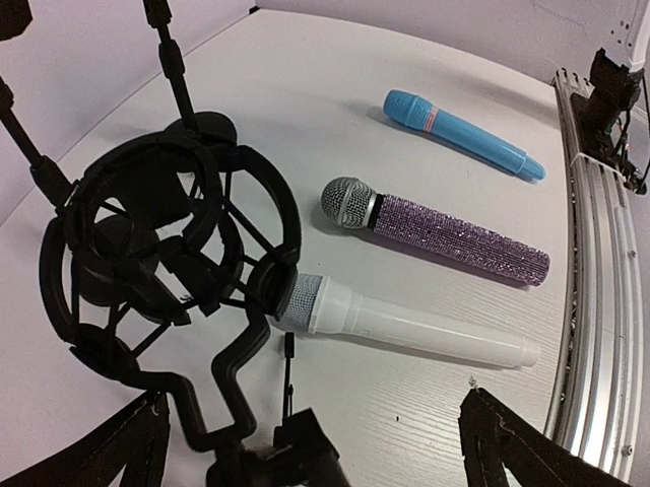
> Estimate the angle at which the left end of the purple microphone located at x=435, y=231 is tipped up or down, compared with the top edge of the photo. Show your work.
Ends: left x=321, y=194; right x=547, y=272
Result: Up by 19 deg
